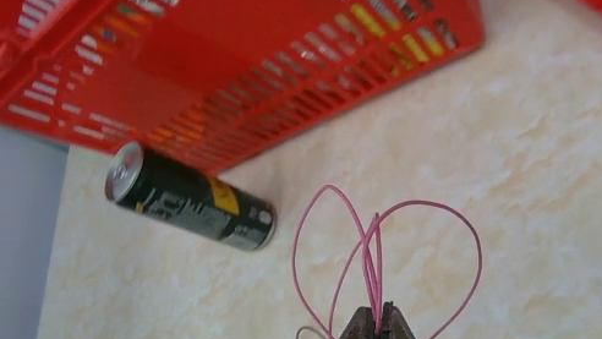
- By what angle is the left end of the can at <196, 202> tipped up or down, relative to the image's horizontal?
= up by 22 degrees
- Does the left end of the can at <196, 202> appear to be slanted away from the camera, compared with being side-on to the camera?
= no
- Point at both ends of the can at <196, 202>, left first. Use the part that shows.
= <110, 167> and <273, 234>
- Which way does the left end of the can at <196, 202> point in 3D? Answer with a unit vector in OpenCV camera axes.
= x=-0.70, y=-0.40, z=-0.59
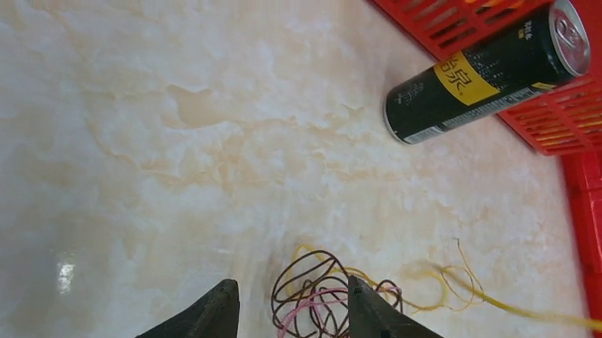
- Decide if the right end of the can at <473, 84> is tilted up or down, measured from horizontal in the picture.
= up
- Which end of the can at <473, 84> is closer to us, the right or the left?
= right
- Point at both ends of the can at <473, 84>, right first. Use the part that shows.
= <585, 31> and <386, 125>
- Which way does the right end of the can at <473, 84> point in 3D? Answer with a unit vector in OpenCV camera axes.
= x=0.57, y=-0.26, z=-0.78
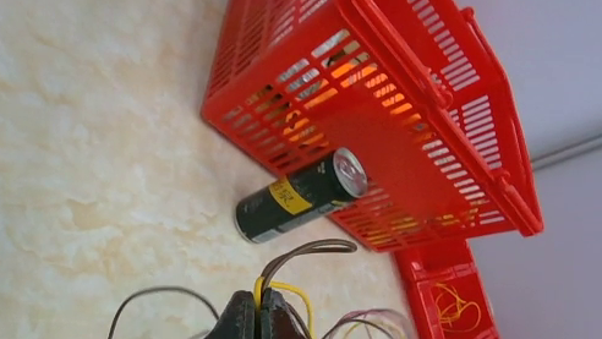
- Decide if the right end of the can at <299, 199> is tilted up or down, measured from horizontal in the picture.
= up
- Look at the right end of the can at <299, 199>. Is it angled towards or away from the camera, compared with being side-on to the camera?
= towards
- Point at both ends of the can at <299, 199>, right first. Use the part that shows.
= <362, 167> and <238, 229>
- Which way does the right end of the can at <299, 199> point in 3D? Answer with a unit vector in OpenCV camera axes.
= x=0.77, y=-0.41, z=-0.48
